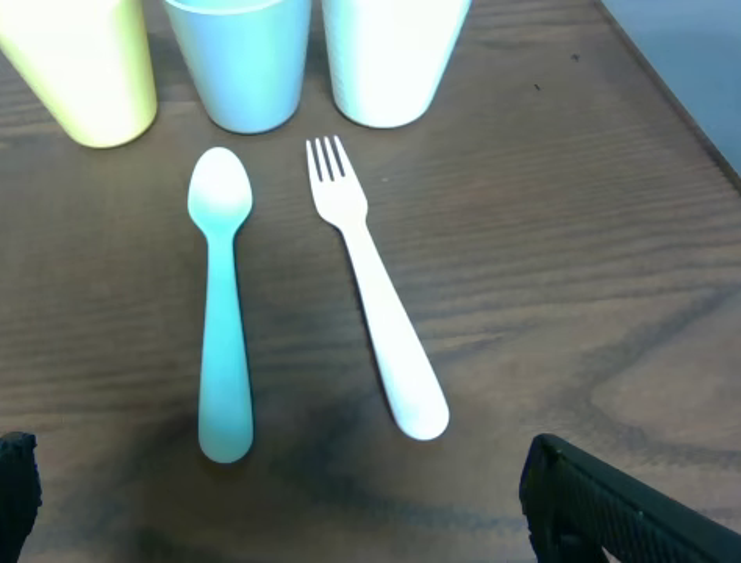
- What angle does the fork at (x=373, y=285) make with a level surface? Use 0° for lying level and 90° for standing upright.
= 2 deg
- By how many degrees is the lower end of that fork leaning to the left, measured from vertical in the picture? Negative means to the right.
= -21
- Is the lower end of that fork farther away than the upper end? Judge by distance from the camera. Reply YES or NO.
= NO
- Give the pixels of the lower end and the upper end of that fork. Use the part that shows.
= (x=430, y=439) and (x=317, y=137)
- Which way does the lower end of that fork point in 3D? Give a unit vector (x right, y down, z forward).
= [0.30, 0.82, -0.48]
